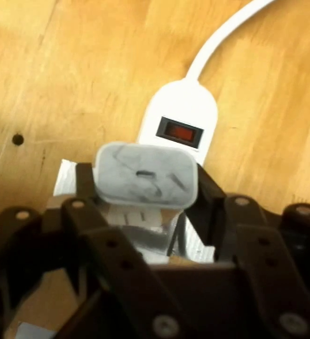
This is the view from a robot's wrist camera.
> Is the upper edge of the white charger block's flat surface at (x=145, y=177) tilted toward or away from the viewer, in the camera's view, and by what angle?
18 degrees away
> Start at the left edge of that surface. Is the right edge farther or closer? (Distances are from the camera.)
farther
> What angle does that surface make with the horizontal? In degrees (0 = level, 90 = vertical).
14 degrees
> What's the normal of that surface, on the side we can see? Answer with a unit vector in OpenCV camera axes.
x=0.19, y=-0.32, z=-0.93
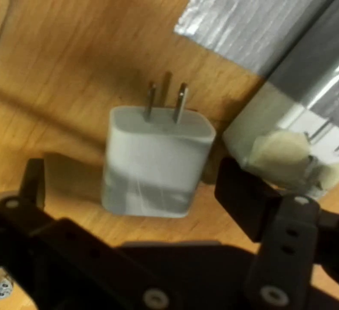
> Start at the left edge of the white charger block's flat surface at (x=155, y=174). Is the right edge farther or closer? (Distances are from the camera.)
farther
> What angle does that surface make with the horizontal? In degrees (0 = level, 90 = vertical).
3 degrees
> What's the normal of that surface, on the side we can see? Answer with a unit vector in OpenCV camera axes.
x=0.20, y=0.49, z=-0.85
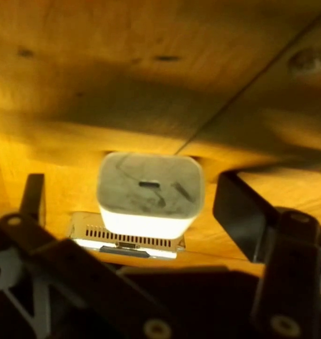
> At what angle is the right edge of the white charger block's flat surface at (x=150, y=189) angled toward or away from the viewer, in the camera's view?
3 degrees away
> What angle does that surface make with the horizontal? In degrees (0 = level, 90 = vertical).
76 degrees
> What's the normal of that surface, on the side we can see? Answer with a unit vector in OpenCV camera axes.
x=0.08, y=-0.13, z=-0.99
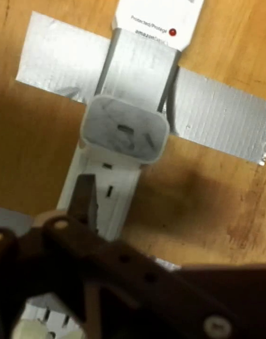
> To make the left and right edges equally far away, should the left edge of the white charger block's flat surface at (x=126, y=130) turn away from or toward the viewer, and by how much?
turn it 4 degrees away from the viewer
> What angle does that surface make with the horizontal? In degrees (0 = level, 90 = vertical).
3 degrees
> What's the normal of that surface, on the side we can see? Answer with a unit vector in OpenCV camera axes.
x=0.09, y=0.04, z=-0.99
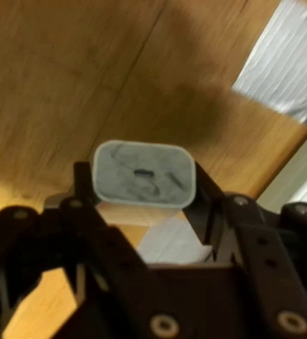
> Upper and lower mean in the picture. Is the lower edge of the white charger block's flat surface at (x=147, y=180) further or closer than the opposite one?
closer
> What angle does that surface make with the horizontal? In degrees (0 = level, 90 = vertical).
56 degrees
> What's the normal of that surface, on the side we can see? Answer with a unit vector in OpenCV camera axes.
x=0.20, y=-0.46, z=-0.87
